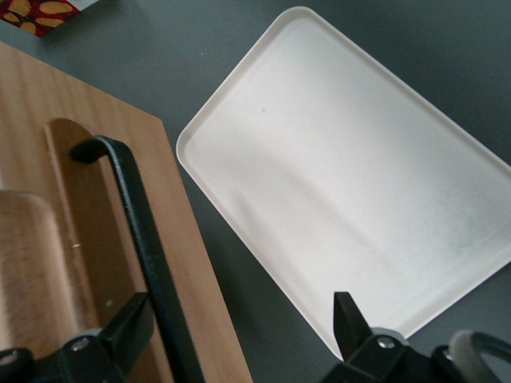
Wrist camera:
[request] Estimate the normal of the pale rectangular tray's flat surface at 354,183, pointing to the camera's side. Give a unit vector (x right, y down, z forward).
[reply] (-0.38, -0.04, -0.92)
